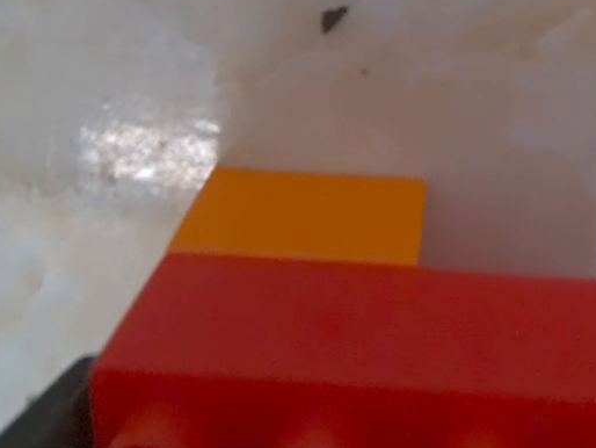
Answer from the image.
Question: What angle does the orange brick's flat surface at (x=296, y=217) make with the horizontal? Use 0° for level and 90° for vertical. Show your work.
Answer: Normal (right, down, forward): x=-0.03, y=-0.83, z=-0.56
Up: x=-0.20, y=0.52, z=-0.83
Result: 87°

